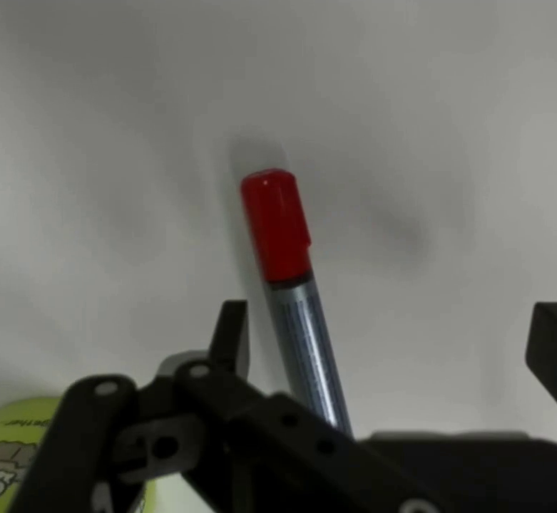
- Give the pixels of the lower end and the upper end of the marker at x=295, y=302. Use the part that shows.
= x=329, y=440 and x=263, y=170
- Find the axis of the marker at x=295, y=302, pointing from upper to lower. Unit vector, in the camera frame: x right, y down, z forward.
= [0.23, 0.93, 0.27]
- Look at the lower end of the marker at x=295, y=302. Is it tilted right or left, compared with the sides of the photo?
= right
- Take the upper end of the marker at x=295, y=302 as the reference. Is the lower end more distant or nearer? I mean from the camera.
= more distant
